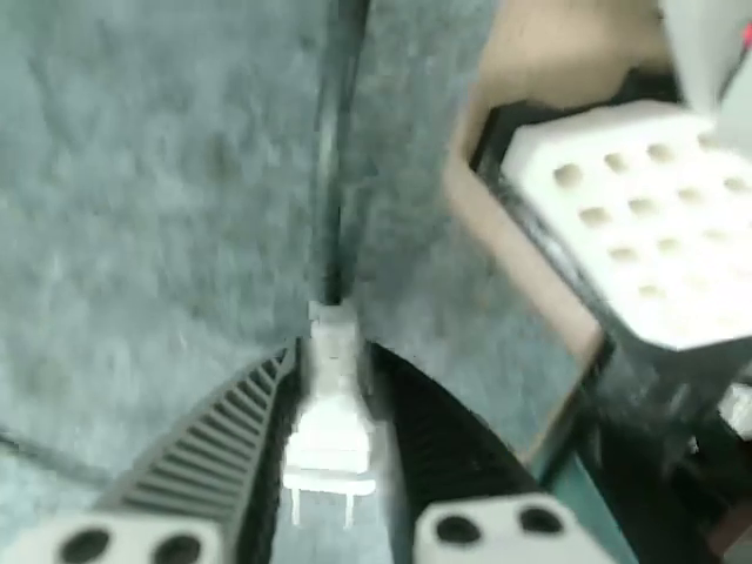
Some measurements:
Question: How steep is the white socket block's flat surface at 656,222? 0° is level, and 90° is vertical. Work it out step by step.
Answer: Normal (right, down, forward): x=-0.02, y=0.28, z=-0.96
Up: x=0.01, y=0.37, z=-0.93
Result: 6°

